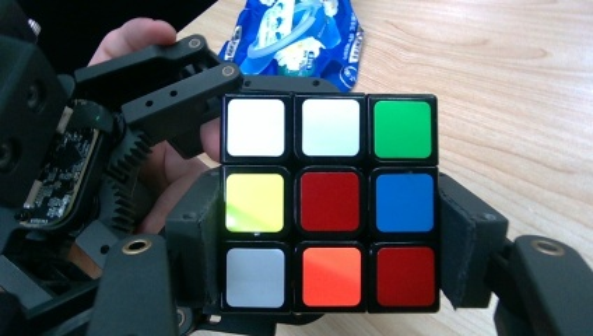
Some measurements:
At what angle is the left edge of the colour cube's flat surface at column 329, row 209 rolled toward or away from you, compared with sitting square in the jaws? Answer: 0°
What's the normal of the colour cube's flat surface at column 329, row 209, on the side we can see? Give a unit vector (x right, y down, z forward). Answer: x=0.00, y=-0.06, z=-1.00
